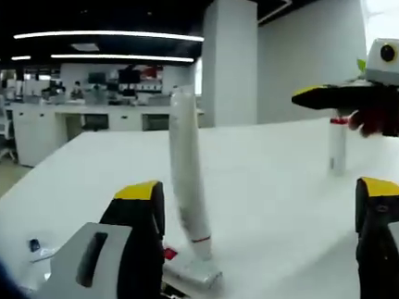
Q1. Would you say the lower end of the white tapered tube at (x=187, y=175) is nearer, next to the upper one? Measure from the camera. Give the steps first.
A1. Ends: lower (x=203, y=260); upper (x=182, y=87)
Axis, upper to lower (right, down, forward): x=0.05, y=0.96, z=0.26
Result: No.

